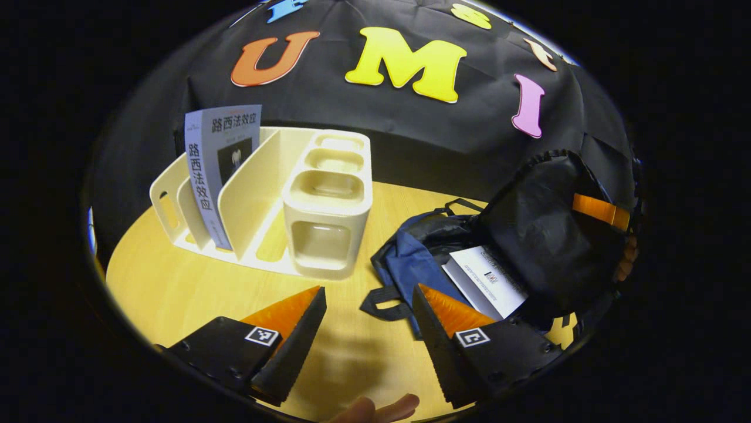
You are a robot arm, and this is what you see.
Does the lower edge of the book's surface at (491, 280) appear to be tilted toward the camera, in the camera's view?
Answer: yes
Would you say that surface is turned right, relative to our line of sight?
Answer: yes
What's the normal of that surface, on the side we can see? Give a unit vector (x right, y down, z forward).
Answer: x=0.21, y=-0.76, z=-0.61
